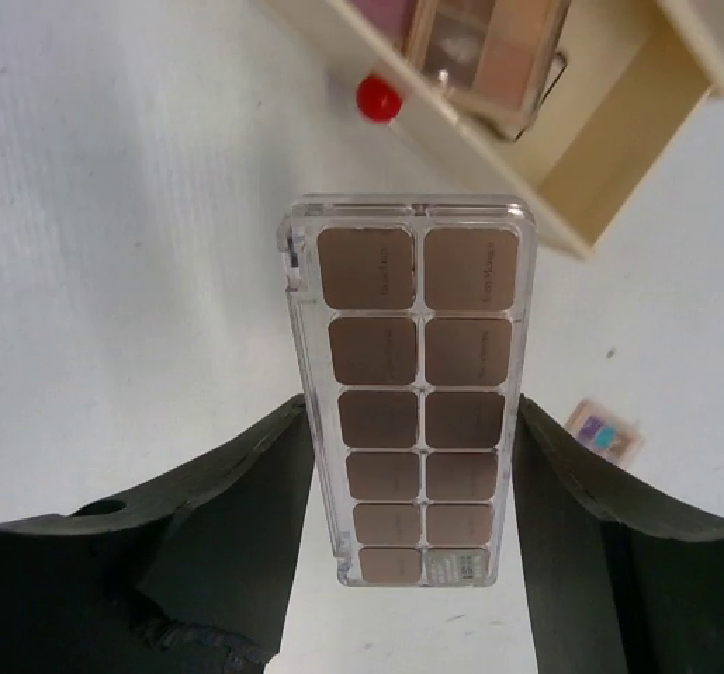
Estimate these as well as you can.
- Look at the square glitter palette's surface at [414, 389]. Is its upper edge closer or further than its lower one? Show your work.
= Normal (right, down, forward): x=-0.09, y=0.51, z=-0.86
Result: Closer
